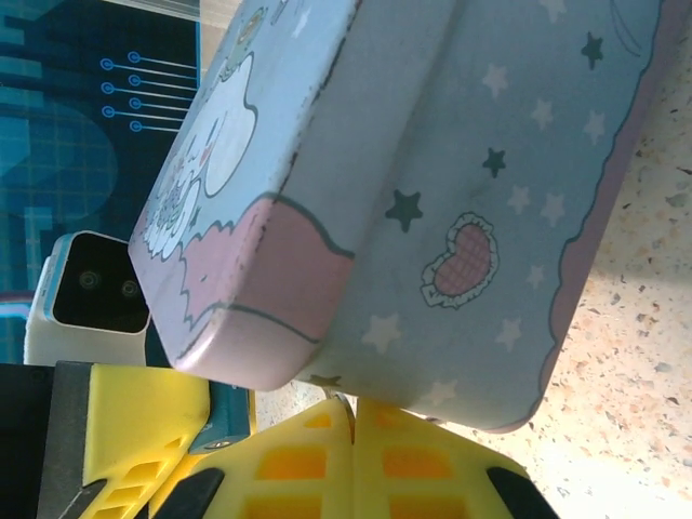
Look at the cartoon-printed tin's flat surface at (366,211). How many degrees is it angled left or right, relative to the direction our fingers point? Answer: 25 deg right
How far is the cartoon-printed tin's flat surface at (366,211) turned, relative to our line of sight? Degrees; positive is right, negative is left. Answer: 27
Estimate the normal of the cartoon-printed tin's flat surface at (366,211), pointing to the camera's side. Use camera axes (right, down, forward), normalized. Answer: (0.41, 0.22, -0.89)
